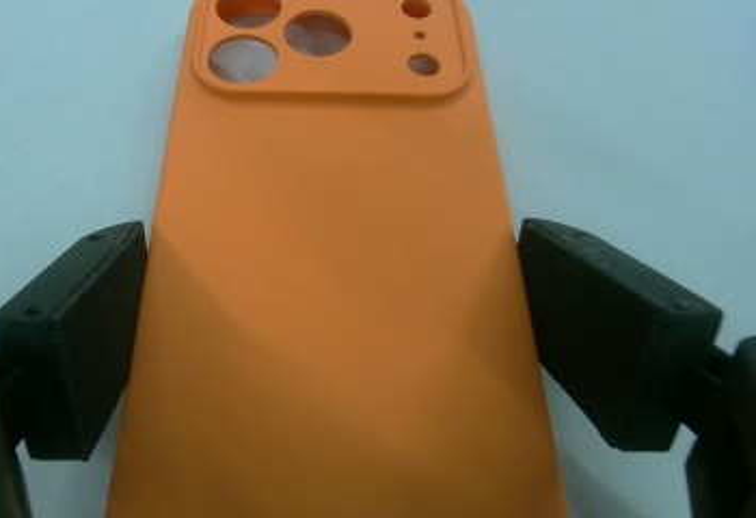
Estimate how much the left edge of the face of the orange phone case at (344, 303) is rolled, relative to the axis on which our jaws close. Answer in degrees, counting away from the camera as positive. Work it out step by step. Normal (right, down, forward): [0.16, -0.41, -0.90]
Line between the fingertips: [0.98, 0.01, 0.18]
Result: 0
